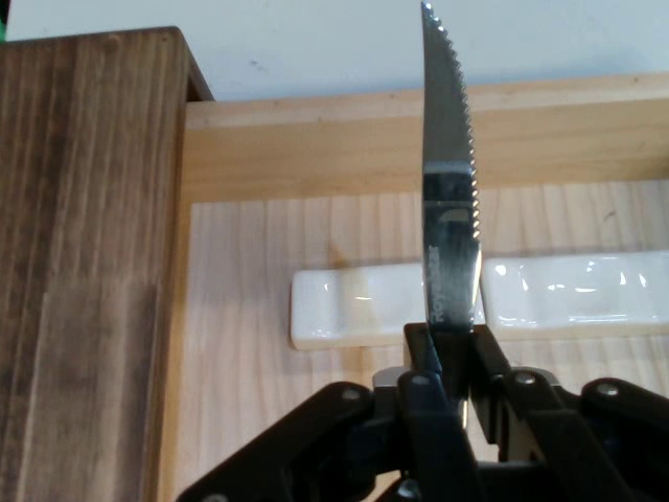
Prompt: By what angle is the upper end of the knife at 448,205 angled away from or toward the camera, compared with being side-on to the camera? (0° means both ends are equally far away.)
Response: 0 deg.

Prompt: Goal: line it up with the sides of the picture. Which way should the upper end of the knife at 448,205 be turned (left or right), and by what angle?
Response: Turn it 2 deg right.

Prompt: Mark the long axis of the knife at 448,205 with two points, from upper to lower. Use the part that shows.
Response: 442,0 and 455,401

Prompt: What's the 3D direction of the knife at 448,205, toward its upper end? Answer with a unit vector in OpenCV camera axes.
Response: x=-0.04, y=-1.00, z=-0.06

